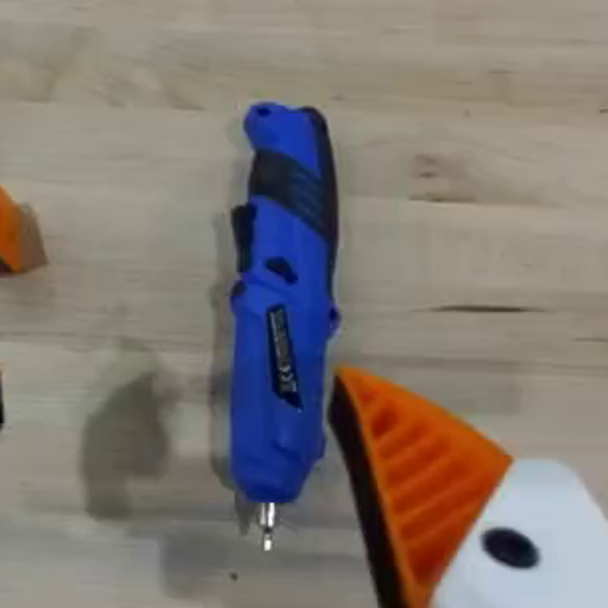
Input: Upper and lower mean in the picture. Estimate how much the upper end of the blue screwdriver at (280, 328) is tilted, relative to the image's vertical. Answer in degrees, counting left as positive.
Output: -4
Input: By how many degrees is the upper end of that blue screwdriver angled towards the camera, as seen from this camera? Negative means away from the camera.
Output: -10
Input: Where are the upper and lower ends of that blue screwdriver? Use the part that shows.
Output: (294, 104) and (265, 549)
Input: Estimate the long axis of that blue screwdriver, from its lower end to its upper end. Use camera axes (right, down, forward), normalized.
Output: x=0.05, y=-0.98, z=0.19
